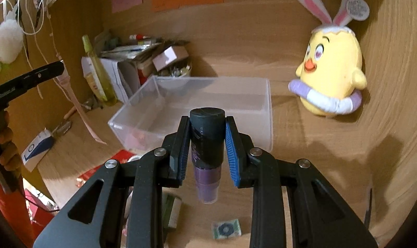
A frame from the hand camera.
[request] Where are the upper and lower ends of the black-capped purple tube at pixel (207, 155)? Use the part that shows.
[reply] (207, 107) and (207, 203)
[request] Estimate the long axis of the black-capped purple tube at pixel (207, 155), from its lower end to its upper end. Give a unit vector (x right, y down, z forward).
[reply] x=0.00, y=-0.92, z=-0.38
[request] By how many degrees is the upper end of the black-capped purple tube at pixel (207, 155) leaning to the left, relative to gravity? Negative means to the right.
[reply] -14
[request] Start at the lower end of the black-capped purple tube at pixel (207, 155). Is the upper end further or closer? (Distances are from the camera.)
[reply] Closer
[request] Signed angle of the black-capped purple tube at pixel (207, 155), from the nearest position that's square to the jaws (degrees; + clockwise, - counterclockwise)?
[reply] 0
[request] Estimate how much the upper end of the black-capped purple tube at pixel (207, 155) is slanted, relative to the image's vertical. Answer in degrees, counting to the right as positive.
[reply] 0
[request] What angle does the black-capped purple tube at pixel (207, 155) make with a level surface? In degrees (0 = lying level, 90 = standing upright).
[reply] 65°
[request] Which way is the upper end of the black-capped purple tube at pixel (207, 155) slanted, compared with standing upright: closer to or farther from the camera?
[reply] Farther from the camera
